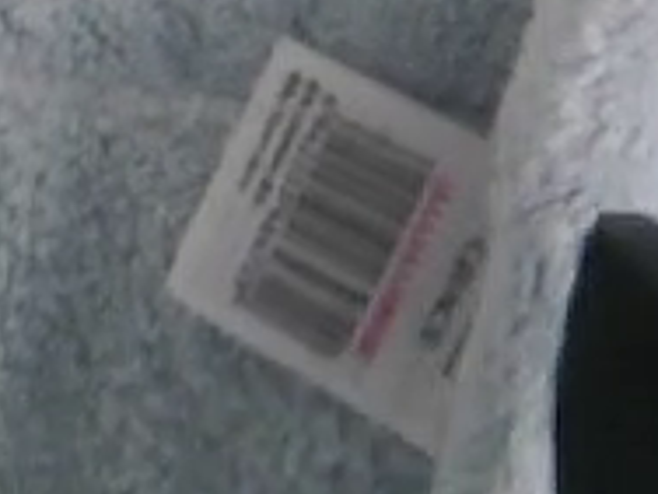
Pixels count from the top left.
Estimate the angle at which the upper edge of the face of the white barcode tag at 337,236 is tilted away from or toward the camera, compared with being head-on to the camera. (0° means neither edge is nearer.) 5° toward
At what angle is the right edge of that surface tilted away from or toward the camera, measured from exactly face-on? 8° toward
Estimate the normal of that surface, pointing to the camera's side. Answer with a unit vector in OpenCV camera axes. [-0.14, 0.08, -0.99]
